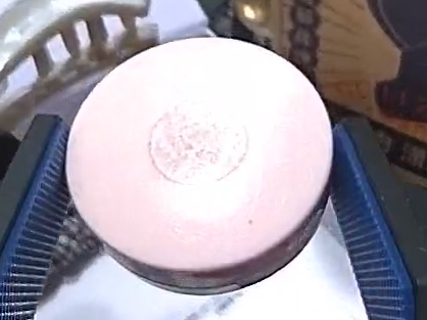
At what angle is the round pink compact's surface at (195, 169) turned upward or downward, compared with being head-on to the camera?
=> 24° up
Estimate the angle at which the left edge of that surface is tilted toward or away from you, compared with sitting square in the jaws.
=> 5° away
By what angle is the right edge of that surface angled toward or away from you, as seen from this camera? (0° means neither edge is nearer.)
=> 6° toward
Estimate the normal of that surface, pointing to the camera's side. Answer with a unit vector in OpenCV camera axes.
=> [-0.08, -0.42, -0.91]
